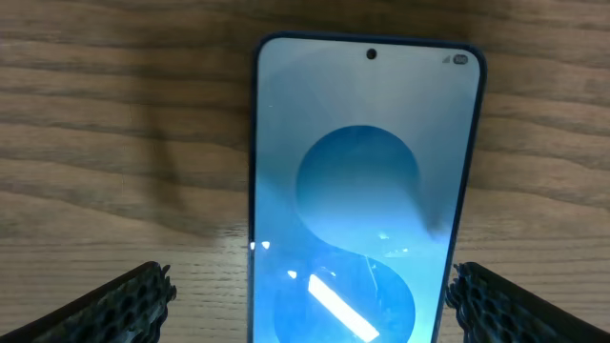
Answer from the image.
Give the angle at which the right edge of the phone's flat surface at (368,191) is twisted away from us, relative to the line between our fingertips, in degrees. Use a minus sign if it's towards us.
1
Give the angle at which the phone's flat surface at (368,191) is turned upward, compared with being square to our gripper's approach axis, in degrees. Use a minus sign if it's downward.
13
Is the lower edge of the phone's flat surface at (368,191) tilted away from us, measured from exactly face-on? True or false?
True
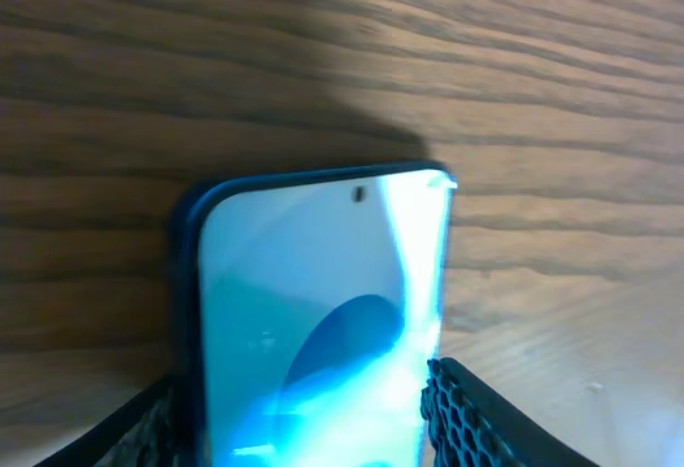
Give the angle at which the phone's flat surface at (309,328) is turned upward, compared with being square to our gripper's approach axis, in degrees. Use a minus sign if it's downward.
15
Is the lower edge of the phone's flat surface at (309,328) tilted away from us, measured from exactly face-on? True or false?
True
